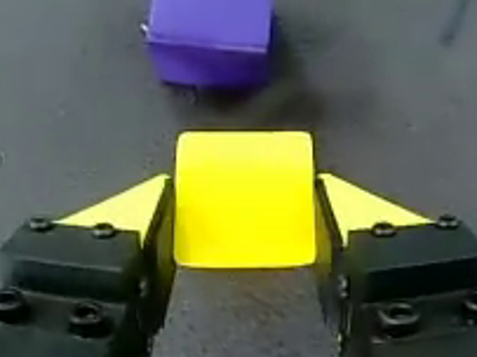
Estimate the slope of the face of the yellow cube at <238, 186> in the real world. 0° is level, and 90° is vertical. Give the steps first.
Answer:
Normal (right, down, forward): [-0.01, -0.30, -0.95]
Up: [-0.01, -0.19, -0.98]
Result: 6 degrees
